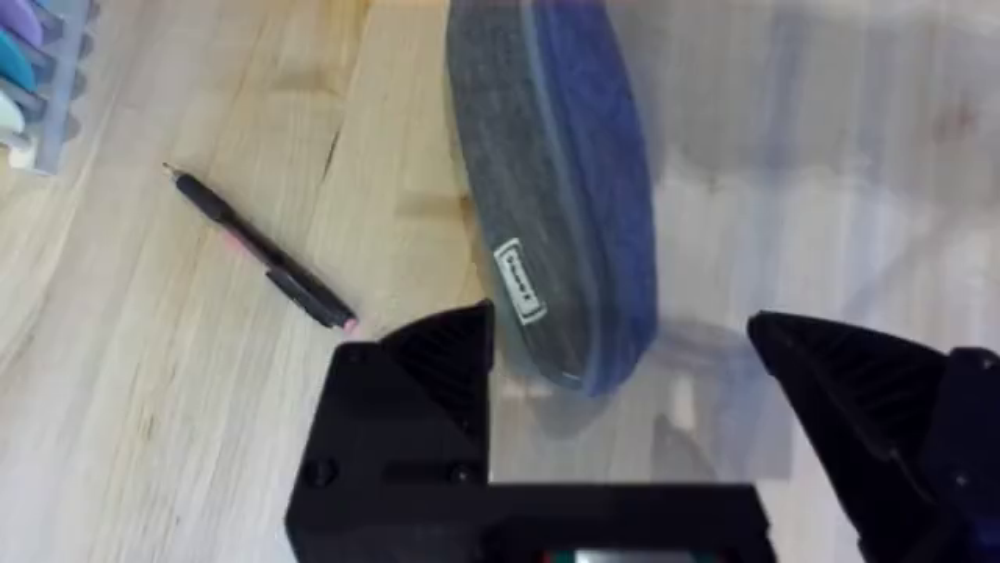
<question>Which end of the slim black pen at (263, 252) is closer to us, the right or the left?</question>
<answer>right</answer>
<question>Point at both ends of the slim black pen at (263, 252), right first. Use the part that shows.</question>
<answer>(350, 331) and (165, 162)</answer>
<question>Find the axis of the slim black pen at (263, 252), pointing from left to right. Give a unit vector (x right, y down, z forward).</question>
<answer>(0.75, 0.64, -0.17)</answer>
